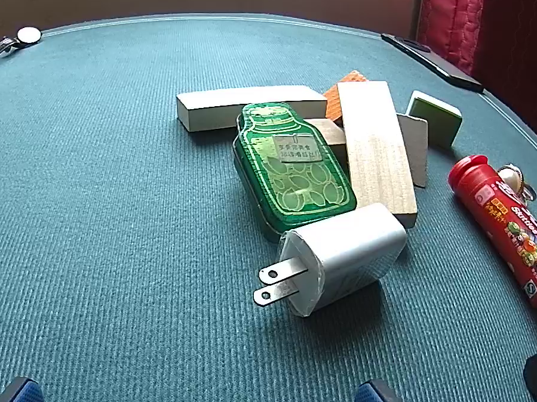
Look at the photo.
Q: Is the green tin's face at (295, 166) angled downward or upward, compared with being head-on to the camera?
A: Up.
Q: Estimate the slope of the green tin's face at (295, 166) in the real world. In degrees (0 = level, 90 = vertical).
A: 18 deg.
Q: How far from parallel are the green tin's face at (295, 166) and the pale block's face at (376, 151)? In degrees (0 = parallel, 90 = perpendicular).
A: 23 deg.
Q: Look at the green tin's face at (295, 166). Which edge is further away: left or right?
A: Right.
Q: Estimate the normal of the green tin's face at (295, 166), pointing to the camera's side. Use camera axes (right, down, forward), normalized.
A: x=0.25, y=-0.52, z=-0.82
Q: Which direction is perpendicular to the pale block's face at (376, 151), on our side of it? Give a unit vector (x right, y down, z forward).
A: x=-0.15, y=-0.53, z=-0.83
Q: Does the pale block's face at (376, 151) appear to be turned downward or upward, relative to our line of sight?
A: Up.
